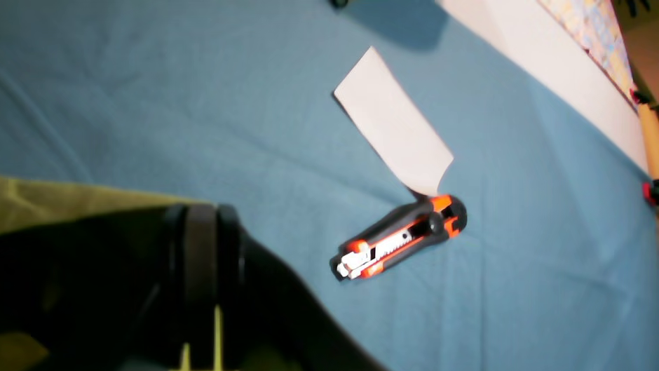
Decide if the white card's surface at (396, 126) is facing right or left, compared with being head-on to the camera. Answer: right
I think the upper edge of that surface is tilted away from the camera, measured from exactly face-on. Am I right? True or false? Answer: true
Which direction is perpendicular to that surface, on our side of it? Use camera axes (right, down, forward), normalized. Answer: [0.68, -0.26, -0.68]
